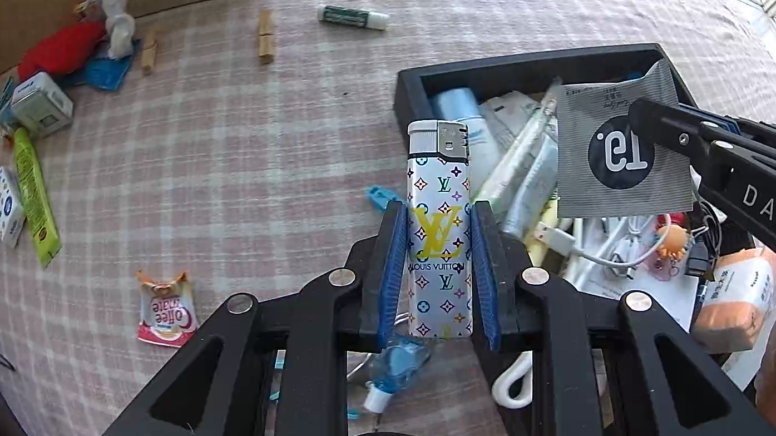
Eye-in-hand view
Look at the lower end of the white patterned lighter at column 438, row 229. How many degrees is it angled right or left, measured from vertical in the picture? 2° left
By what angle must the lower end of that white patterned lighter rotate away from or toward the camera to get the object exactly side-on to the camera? Turn it 2° toward the camera
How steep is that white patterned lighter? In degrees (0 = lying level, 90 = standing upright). 13°
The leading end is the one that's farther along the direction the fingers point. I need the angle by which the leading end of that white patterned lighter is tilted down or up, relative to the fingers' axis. 59° up
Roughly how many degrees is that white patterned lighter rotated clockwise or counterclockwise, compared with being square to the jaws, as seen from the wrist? 2° clockwise
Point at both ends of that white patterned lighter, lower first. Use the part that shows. column 435, row 338 and column 441, row 119
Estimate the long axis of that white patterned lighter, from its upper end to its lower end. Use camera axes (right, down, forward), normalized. [-0.05, 1.00, 0.01]
